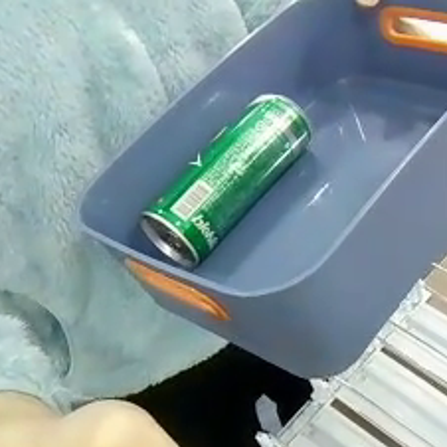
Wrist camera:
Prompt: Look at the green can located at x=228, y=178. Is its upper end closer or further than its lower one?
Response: further

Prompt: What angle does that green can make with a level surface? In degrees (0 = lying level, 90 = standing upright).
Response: 1 deg

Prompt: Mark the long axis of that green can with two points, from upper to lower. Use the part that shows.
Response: x=298, y=106 and x=162, y=252

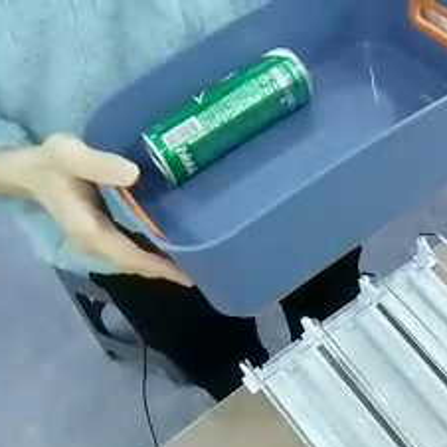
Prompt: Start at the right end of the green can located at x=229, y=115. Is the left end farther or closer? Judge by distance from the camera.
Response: closer

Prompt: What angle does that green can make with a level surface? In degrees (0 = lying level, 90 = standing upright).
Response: 0 deg

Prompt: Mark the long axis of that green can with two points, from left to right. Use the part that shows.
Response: x=155, y=164 and x=306, y=69

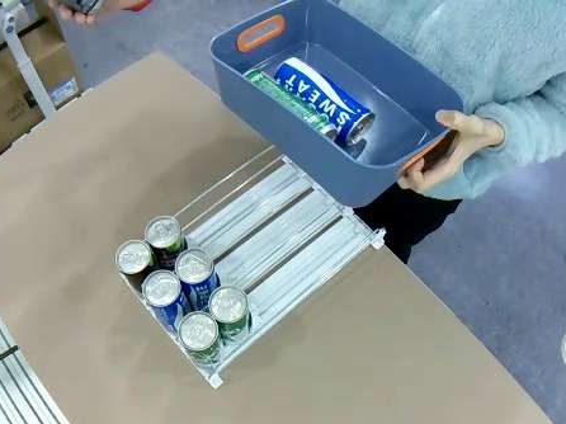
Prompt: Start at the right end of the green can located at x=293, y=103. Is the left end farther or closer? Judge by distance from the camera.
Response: farther

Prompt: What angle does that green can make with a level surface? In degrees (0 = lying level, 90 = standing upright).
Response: 4 deg

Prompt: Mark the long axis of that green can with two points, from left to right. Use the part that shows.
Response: x=247, y=71 and x=337, y=136

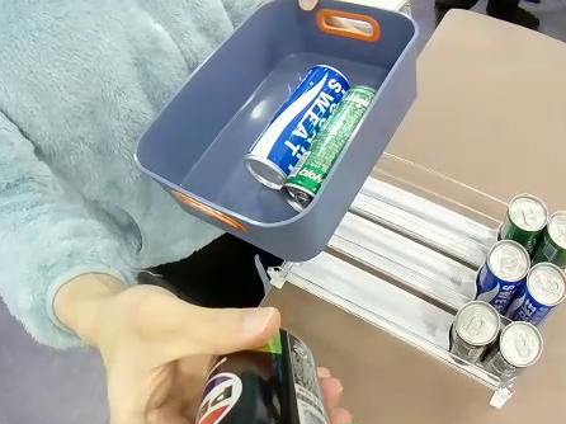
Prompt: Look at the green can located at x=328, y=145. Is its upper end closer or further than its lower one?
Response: further

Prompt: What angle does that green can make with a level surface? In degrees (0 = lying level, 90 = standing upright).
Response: 4 deg

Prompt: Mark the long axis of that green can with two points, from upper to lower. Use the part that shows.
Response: x=367, y=85 and x=291, y=206

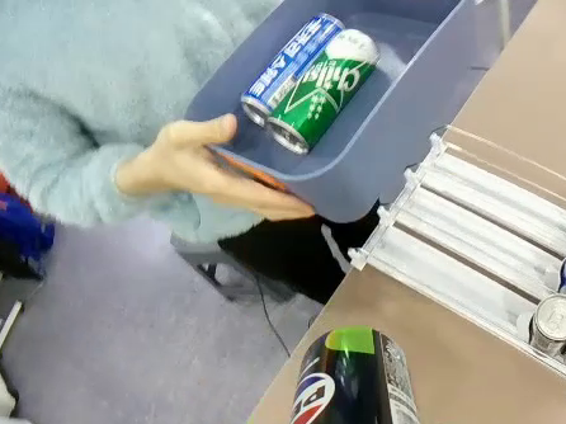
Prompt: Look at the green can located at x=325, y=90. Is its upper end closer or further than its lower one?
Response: further

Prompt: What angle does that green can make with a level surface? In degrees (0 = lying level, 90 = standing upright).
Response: 4 deg

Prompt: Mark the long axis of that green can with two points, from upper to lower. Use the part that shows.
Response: x=367, y=36 and x=284, y=146

